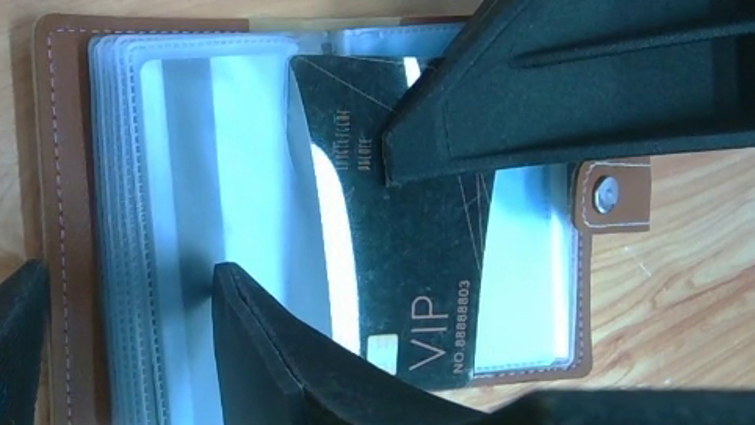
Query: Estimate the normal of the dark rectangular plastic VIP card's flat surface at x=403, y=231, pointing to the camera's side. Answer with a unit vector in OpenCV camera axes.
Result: [0.51, 0.11, -0.85]
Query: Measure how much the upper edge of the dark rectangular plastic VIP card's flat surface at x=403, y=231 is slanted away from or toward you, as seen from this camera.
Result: toward by 9°
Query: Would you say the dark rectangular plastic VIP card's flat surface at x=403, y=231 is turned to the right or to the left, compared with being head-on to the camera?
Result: right
